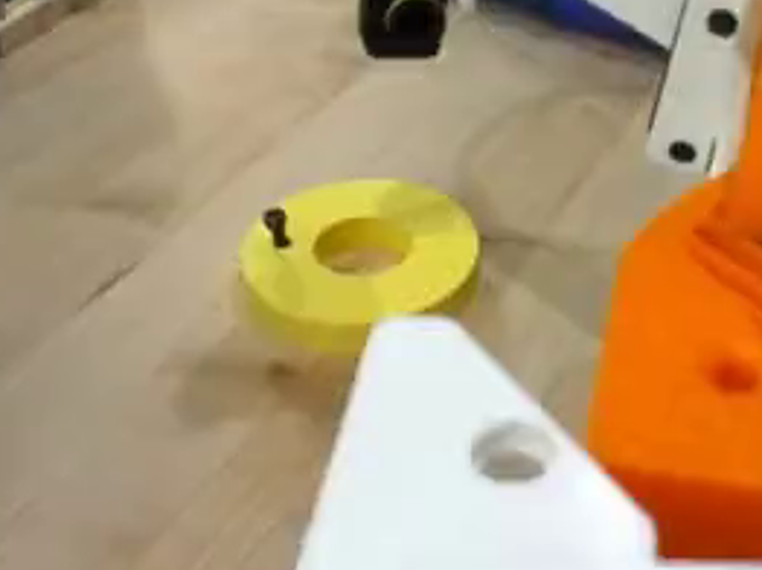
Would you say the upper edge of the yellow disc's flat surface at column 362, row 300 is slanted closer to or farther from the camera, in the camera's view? Farther.
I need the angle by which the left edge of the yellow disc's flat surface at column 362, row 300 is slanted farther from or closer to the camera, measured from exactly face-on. 7° farther.
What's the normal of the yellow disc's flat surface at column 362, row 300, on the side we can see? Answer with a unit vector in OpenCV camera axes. x=-0.07, y=-0.75, z=-0.65
